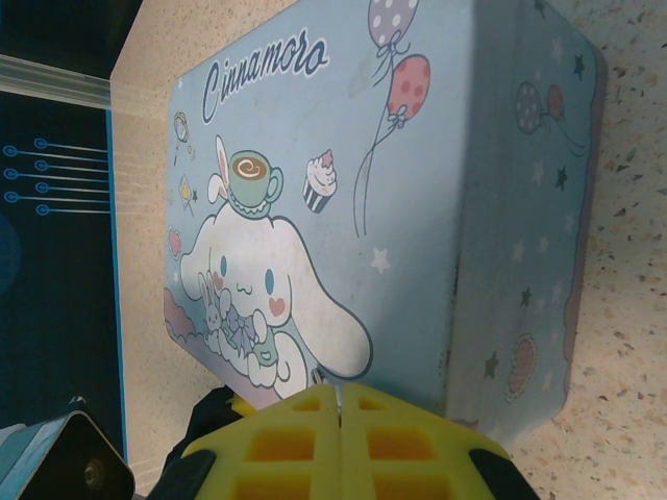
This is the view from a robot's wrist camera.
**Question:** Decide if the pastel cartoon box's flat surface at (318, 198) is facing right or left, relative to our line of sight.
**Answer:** Left.

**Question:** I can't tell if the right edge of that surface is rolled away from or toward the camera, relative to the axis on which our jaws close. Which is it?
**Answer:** Toward.

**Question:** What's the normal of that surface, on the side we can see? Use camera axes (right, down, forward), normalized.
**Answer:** [-0.77, 0.03, -0.64]

